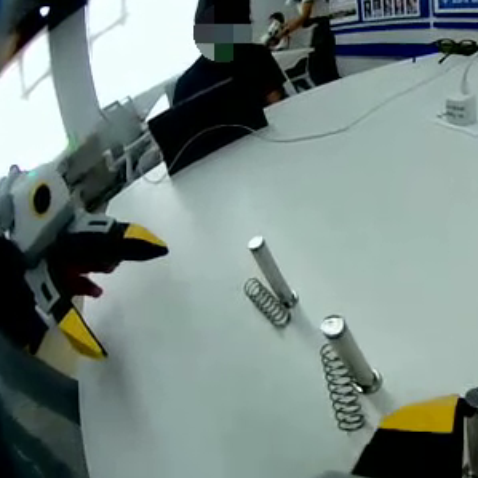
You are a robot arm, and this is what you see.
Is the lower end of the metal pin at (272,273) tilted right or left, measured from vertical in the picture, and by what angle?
Right by 30 degrees
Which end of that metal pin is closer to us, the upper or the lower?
The upper end
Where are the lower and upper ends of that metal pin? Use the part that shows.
(292,307) and (253,238)
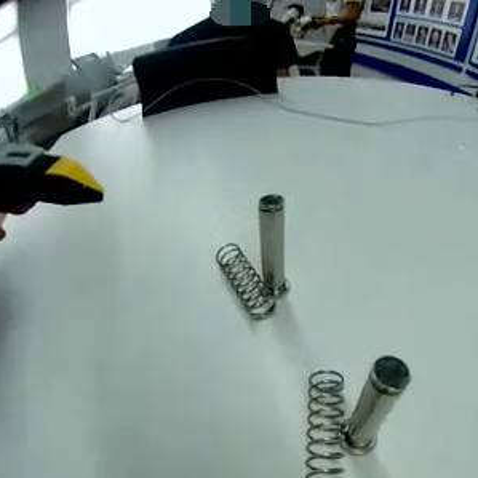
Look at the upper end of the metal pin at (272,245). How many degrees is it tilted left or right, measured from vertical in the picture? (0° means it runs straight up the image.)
Left by 3 degrees
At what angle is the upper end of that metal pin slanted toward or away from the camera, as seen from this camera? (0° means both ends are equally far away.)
Toward the camera by 42 degrees
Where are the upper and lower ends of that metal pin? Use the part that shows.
(270,194) and (275,296)
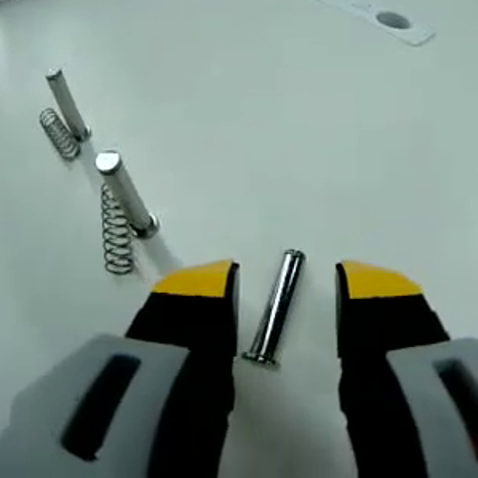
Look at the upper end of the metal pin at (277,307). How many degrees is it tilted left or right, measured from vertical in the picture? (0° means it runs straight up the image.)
Right by 18 degrees
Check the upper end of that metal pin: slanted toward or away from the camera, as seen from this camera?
Away from the camera
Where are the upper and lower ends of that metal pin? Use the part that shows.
(296,250) and (258,363)
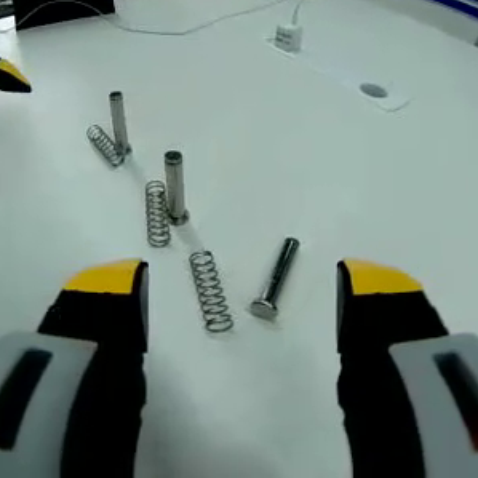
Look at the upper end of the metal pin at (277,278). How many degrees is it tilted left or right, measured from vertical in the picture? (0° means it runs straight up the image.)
Right by 22 degrees
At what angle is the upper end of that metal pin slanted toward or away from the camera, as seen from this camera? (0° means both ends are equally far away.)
Away from the camera by 35 degrees
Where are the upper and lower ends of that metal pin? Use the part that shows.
(292,238) and (260,318)
